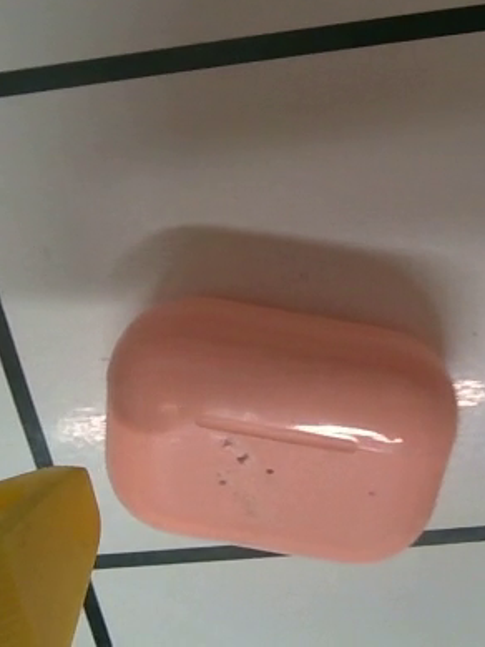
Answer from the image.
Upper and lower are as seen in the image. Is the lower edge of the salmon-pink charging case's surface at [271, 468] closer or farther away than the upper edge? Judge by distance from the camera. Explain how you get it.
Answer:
Normal (right, down, forward): x=-0.16, y=0.47, z=-0.87
Result: Farther away
